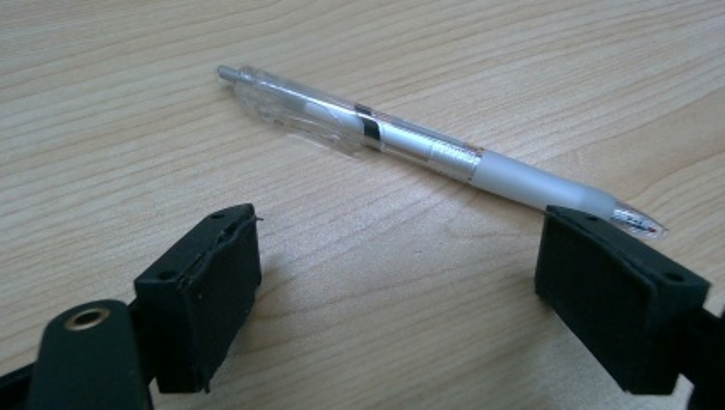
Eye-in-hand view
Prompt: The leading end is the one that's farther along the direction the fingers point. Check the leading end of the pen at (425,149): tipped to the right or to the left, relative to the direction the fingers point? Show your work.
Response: Ends: left (215,81); right (666,229)
Axis, right to left (right, down, forward): x=-0.91, y=-0.34, z=0.22
Fingers: x=0.00, y=-0.32, z=0.95
Result: left

